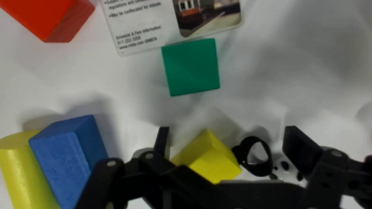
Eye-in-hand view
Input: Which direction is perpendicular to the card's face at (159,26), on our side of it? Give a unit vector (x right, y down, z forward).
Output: x=0.05, y=0.31, z=-0.95
